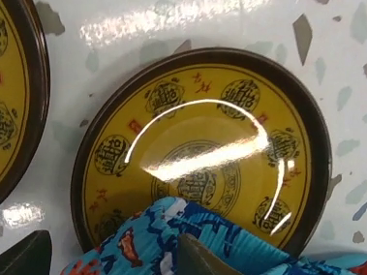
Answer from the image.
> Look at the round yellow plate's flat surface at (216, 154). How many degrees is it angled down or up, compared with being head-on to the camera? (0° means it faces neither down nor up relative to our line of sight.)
15° down.
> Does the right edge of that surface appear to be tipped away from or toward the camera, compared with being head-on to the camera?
Away.
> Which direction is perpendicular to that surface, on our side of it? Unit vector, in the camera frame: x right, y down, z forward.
x=0.32, y=0.20, z=-0.93
